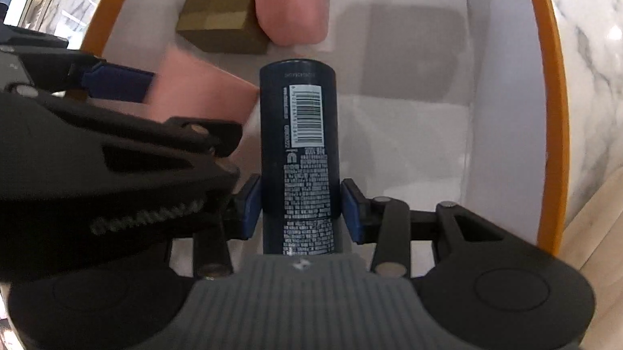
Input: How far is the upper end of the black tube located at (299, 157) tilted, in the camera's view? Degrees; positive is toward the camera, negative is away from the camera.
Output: -3
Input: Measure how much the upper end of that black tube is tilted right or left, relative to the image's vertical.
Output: 0 degrees
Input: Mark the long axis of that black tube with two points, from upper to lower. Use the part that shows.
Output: (300, 59) and (298, 254)
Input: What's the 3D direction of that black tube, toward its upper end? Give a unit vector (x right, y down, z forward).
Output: [0.00, -1.00, -0.01]
